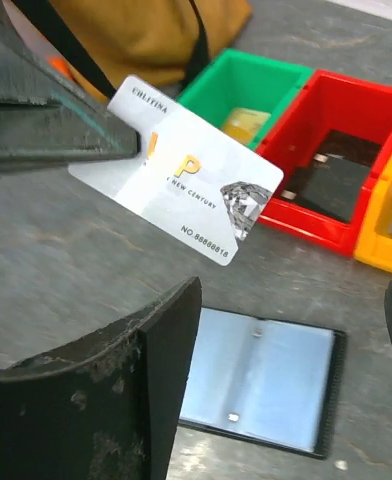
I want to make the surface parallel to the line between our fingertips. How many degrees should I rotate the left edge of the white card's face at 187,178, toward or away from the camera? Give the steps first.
Normal (right, down, forward): [-0.19, 0.02, -0.98]
Line between the fingertips: [0.97, -0.01, -0.24]
Result: Turn it 3° away from the camera
